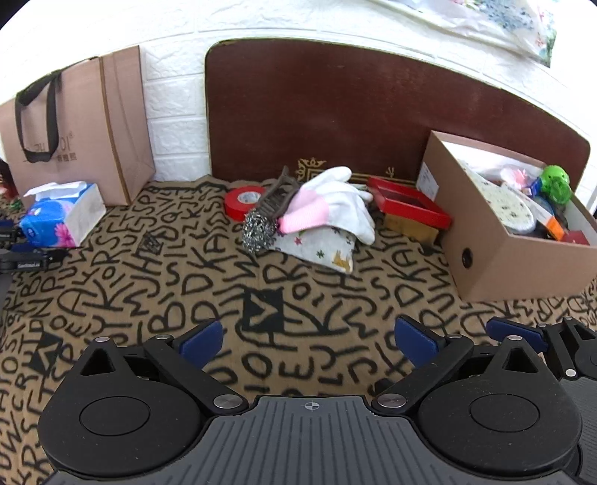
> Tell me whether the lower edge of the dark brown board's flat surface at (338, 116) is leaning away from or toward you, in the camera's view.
away
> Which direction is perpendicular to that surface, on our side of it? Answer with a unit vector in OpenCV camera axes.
(-0.04, 0.63, -0.77)
